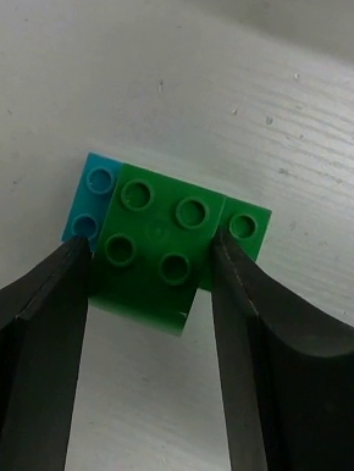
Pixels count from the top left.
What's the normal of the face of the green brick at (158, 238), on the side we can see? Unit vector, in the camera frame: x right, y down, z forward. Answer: x=0.00, y=0.02, z=-1.00
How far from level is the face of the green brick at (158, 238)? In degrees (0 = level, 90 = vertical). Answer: 5 deg
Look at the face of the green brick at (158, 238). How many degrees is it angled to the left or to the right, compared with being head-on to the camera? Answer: 2 deg to the left
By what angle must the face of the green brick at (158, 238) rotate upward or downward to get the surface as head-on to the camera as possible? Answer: turn it 2 deg upward
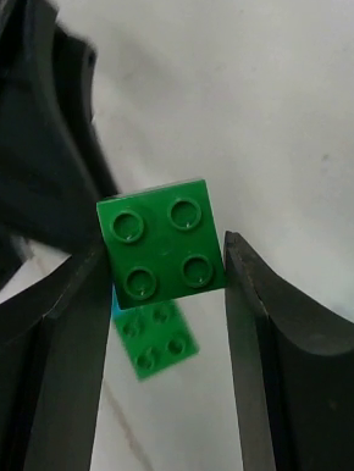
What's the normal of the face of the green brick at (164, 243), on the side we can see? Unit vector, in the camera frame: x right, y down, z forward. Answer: x=0.07, y=0.11, z=-0.99
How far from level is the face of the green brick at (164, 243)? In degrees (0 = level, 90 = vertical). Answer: 39 deg
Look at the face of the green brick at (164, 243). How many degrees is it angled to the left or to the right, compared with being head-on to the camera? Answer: 3 deg to the right
